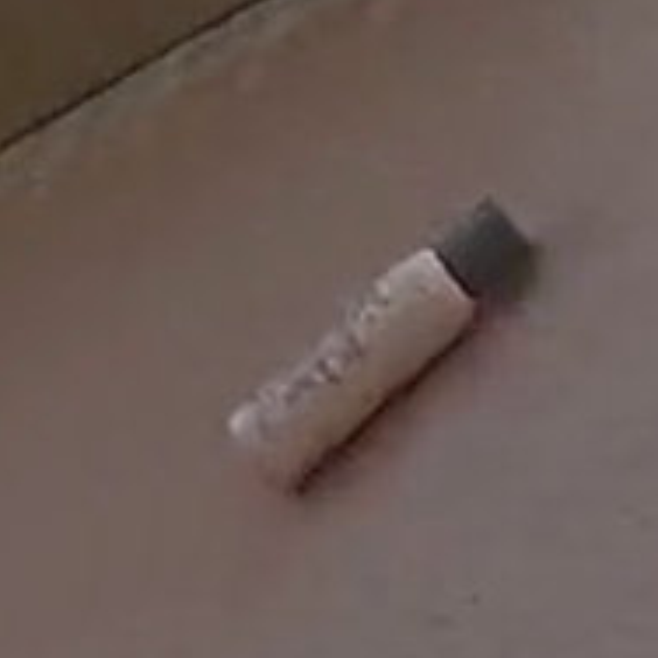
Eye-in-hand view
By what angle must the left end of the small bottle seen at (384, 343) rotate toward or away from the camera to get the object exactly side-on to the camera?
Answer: turn it 2° toward the camera
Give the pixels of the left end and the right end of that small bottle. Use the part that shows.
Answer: (253, 465) and (518, 225)
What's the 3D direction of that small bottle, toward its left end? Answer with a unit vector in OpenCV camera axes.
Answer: x=-0.76, y=0.65, z=0.06
